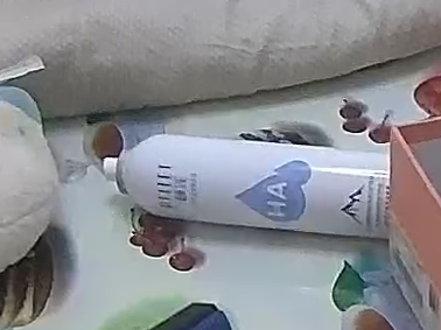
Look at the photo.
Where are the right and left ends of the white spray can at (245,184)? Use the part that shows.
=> (389,198) and (102,167)
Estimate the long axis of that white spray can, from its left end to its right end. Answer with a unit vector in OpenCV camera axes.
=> [0.96, 0.10, -0.26]
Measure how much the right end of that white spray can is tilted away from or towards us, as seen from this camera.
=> 14° towards us
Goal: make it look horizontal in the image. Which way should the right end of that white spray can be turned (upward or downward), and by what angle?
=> Turn it 6° upward
